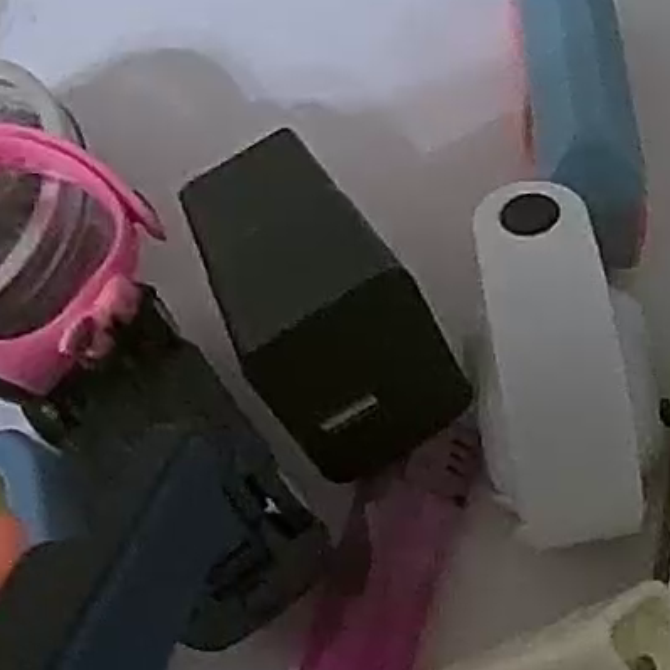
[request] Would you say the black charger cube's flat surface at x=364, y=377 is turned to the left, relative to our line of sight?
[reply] Nope.
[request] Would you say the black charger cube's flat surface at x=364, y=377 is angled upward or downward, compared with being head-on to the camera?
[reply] Down.
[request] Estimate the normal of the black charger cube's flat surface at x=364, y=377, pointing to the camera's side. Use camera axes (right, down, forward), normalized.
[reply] (0.34, 0.61, -0.72)
